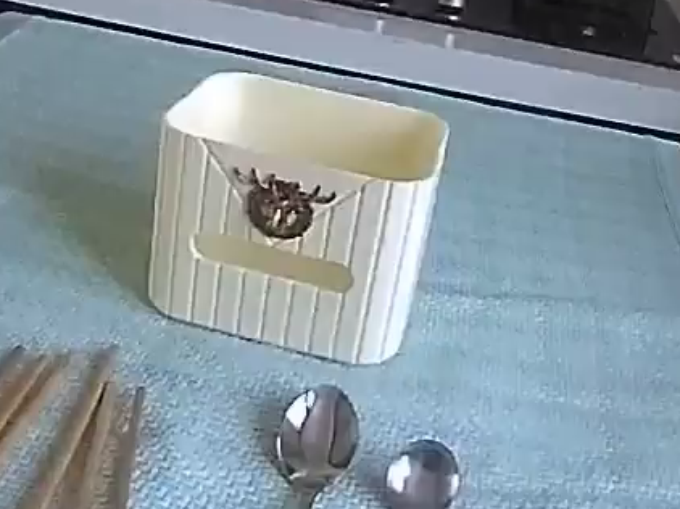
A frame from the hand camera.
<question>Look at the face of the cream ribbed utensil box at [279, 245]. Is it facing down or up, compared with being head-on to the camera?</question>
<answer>down</answer>
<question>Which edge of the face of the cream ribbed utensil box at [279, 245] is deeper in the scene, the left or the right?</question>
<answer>the left edge</answer>
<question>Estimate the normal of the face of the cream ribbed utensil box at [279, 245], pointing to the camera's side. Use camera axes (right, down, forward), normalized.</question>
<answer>(-0.20, 0.45, -0.87)</answer>
